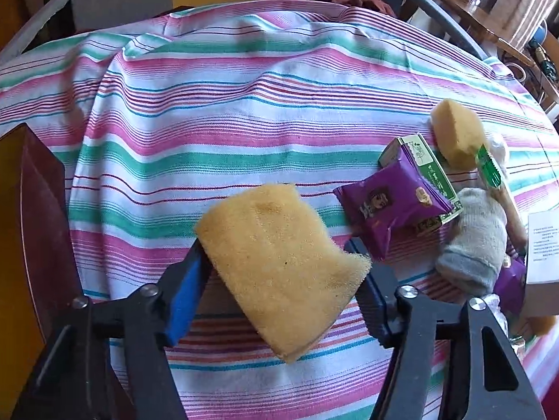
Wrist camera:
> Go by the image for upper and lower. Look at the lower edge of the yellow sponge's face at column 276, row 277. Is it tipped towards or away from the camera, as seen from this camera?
towards
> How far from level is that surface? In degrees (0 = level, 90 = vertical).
12°
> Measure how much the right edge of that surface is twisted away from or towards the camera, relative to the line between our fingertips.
towards by 3°
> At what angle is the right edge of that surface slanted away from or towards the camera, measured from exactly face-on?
towards by 3°
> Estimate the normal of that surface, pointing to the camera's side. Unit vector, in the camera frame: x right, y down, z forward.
x=-0.03, y=-0.45, z=-0.89
